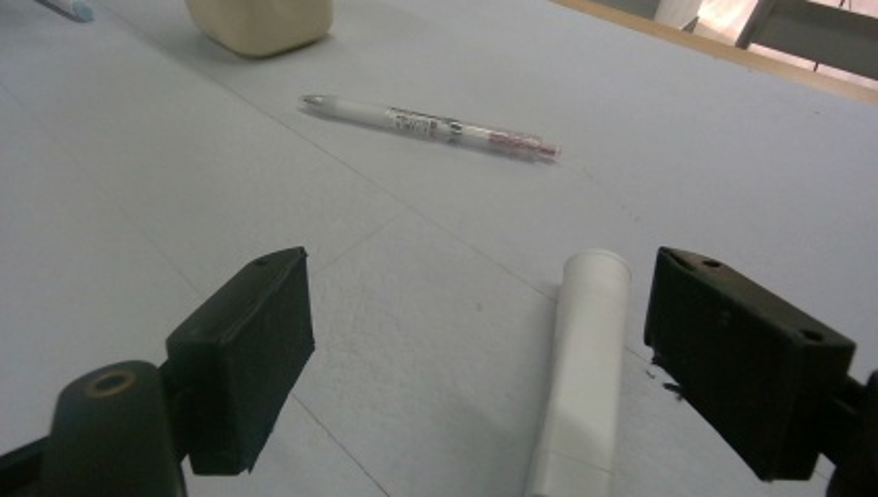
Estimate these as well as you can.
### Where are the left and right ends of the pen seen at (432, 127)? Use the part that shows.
(300, 101) and (559, 152)

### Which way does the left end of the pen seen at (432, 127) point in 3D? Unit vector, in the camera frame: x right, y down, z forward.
x=-0.97, y=-0.22, z=0.09

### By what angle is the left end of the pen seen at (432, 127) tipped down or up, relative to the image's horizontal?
11° up.

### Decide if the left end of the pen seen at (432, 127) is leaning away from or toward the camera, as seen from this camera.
Away from the camera.

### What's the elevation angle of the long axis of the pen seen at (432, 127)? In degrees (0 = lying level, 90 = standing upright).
1°.

